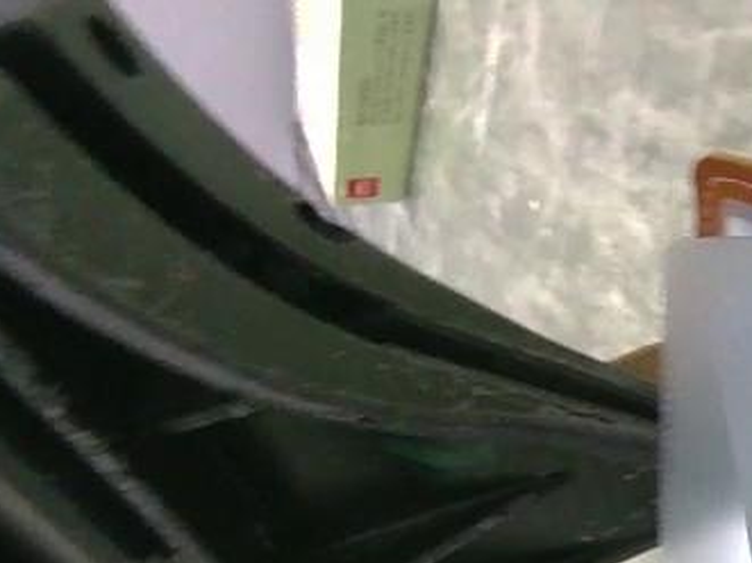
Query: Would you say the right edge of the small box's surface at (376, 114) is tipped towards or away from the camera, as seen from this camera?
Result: Away from the camera.
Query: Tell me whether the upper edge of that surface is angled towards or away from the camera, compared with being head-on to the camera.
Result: Towards the camera.
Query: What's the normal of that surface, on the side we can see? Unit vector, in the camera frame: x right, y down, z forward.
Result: [0.24, 0.82, -0.52]
